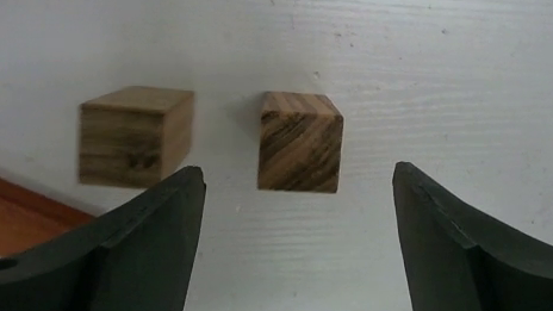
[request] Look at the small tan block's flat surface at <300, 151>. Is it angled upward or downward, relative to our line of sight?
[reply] downward
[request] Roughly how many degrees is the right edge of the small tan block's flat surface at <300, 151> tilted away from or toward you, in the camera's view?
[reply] 3 degrees away from me
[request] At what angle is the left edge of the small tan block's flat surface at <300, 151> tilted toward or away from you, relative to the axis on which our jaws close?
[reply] 5 degrees toward me
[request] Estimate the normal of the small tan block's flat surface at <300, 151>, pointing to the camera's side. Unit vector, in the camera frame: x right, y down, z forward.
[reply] [0.00, 0.24, -0.97]
